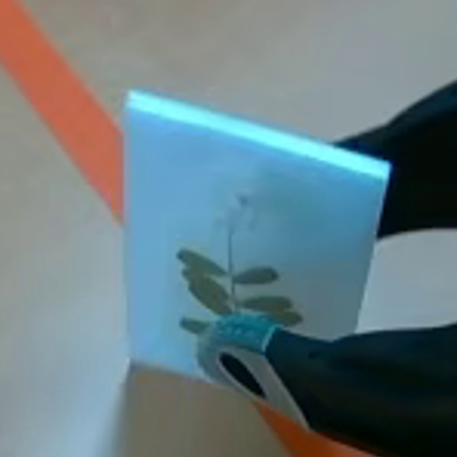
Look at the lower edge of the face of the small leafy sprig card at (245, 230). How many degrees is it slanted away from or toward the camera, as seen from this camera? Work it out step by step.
Normal (right, down, forward): x=-0.28, y=0.68, z=-0.68
Result: Away by 45 degrees
